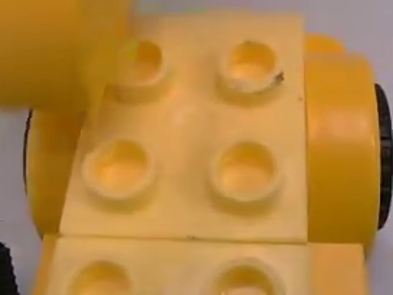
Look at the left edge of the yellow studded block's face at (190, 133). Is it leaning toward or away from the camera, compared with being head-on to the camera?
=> Away.
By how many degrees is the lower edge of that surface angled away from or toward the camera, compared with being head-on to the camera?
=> Toward by 26 degrees.
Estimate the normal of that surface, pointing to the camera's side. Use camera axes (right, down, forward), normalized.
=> [-0.13, -0.41, -0.90]
